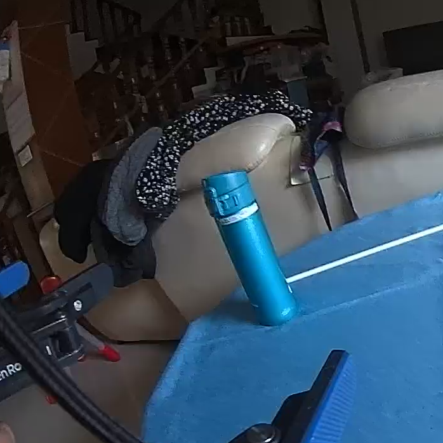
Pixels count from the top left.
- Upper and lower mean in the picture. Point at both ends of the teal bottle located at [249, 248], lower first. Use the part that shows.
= [280, 324] and [223, 170]
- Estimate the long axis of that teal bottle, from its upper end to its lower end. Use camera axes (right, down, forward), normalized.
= x=0.35, y=0.90, z=0.28
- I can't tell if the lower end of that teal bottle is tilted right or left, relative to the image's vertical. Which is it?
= right
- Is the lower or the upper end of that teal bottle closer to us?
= the upper end
